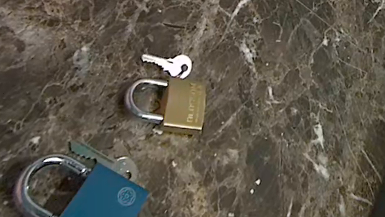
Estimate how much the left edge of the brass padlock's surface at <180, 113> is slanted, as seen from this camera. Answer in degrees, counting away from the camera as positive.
-25
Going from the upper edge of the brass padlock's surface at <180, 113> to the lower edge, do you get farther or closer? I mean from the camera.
Closer.
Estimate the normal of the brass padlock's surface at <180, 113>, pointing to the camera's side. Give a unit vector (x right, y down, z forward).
x=0.39, y=-0.44, z=-0.81
